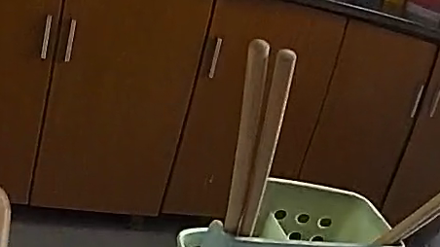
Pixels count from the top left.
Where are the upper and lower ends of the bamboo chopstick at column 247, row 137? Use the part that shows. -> column 260, row 39 and column 229, row 234
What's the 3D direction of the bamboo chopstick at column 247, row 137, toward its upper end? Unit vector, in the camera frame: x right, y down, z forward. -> (0.08, -0.68, -0.73)
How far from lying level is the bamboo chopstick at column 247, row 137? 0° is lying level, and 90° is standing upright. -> 61°
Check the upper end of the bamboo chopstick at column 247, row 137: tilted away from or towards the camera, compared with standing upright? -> towards the camera
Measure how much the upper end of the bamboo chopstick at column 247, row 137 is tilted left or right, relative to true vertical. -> left by 7°
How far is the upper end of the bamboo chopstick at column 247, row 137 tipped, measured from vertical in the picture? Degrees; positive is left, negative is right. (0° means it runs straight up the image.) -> -9
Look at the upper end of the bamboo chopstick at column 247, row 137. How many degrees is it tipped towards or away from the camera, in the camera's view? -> towards the camera by 49°
